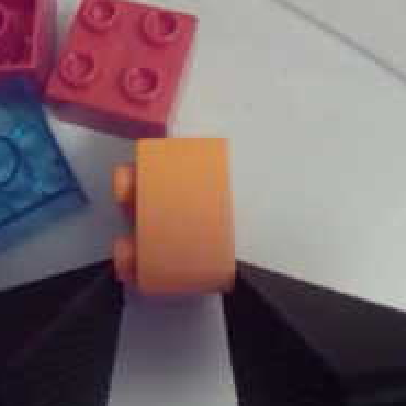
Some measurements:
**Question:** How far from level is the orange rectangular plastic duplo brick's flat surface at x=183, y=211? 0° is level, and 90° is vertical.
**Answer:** 2°

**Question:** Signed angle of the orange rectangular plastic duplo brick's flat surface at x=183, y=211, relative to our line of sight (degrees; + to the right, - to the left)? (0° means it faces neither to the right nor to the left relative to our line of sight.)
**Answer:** 3

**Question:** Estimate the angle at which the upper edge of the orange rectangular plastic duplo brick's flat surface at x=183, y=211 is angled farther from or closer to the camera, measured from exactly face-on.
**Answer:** farther from the camera by 8°

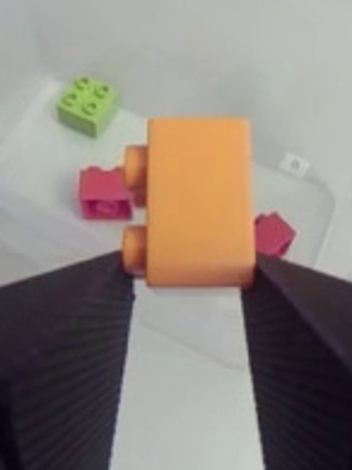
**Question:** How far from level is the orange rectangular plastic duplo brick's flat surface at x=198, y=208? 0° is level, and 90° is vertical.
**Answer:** 13°

